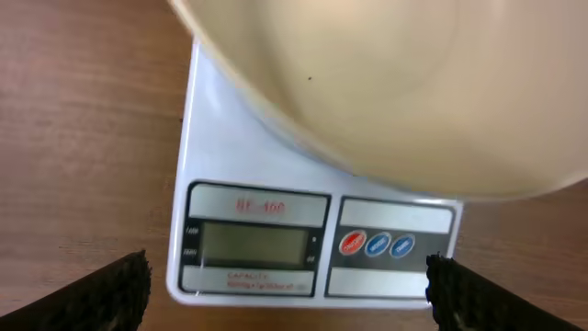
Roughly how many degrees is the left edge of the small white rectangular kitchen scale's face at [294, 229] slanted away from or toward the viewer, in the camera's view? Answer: Toward by 12 deg
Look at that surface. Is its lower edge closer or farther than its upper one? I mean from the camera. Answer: Farther
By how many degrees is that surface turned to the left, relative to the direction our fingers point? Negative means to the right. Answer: -12
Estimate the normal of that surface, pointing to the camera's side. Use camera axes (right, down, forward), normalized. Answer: x=0.19, y=0.13, z=-0.97
